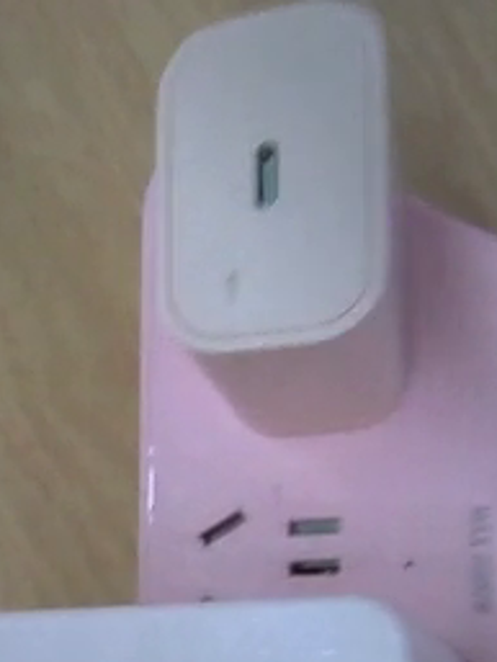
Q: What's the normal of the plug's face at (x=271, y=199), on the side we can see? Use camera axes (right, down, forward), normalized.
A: (-0.19, -0.33, -0.93)
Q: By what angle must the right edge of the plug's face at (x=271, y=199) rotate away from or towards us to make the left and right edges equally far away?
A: turn it 11 deg away from us
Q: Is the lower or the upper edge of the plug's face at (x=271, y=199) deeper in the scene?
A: upper
